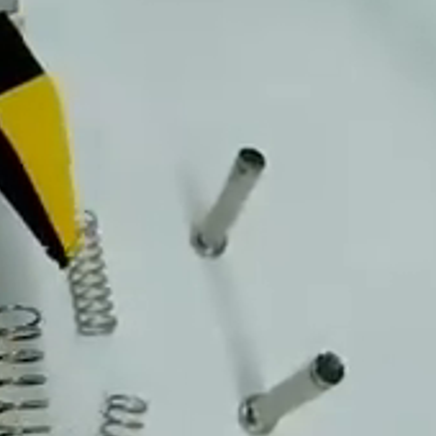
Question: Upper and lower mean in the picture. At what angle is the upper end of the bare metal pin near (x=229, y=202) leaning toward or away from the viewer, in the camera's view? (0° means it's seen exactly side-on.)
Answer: 49° toward

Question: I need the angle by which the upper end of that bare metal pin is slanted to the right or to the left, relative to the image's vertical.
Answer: 29° right

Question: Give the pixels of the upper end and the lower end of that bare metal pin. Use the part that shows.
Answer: (x=257, y=149) and (x=199, y=254)

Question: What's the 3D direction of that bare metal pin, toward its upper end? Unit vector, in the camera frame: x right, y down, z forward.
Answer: x=0.32, y=-0.55, z=-0.77

